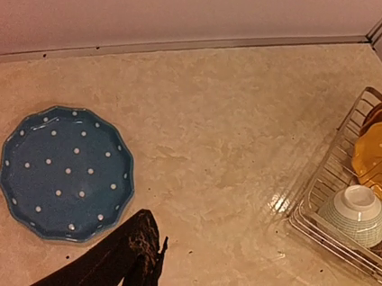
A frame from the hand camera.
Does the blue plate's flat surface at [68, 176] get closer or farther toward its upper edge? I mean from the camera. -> Farther.
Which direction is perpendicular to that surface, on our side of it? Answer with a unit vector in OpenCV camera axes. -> [0.22, -0.44, -0.87]
